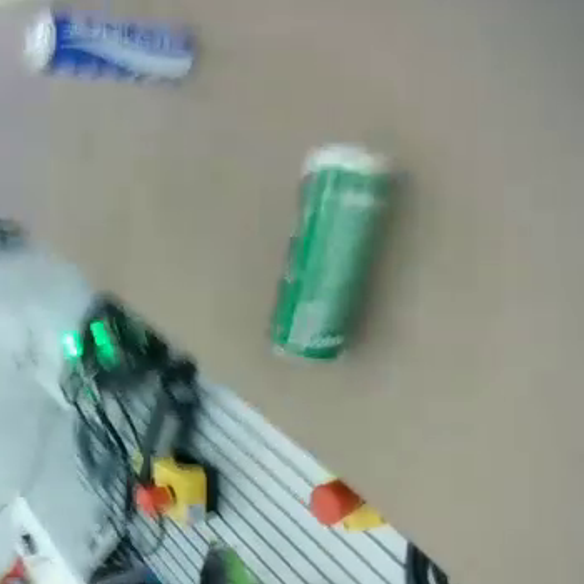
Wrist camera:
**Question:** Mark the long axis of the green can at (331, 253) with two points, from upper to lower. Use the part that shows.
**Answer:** (354, 146) and (303, 359)

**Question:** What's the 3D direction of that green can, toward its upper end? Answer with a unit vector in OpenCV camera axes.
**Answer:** (0.24, -0.91, -0.34)

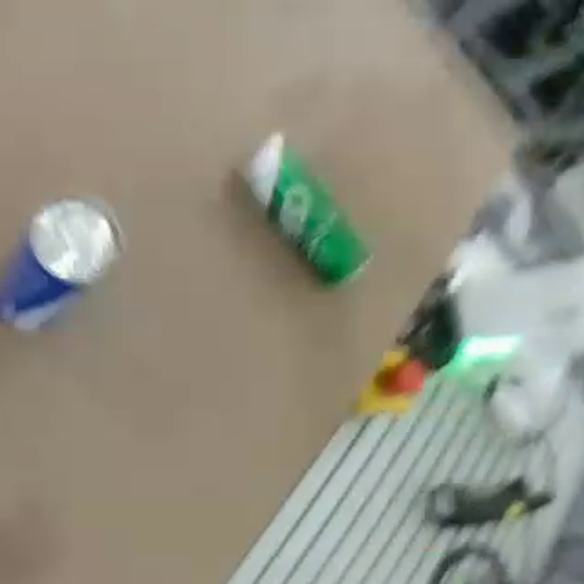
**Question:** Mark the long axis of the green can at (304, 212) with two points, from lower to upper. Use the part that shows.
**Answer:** (353, 277) and (253, 149)

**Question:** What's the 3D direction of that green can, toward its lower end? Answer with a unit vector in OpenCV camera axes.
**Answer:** (0.60, 0.78, 0.18)

